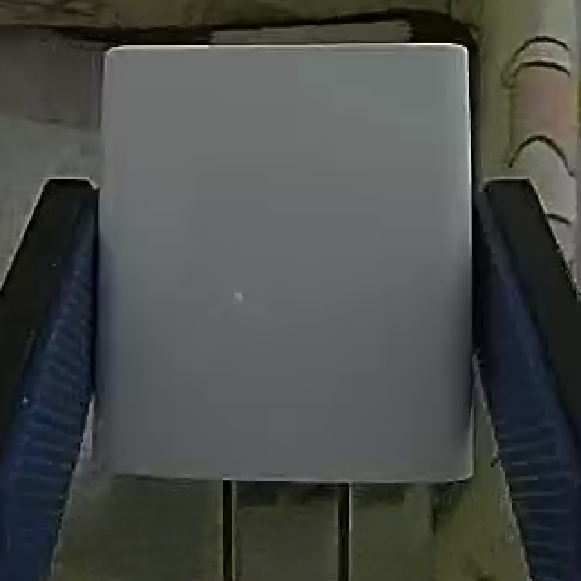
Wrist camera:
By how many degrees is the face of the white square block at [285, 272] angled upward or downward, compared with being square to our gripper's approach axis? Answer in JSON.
{"direction": "up", "degrees": 30}

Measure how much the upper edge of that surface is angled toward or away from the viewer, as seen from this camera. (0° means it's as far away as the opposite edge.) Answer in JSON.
{"direction": "toward", "degrees": 2}

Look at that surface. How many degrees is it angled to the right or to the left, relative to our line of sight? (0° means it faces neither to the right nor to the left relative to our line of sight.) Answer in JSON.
{"direction": "left", "degrees": 6}

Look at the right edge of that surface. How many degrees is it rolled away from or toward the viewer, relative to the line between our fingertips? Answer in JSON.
{"direction": "toward", "degrees": 7}

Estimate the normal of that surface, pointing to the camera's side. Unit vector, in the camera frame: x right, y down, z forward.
x=-0.11, y=0.05, z=-0.99

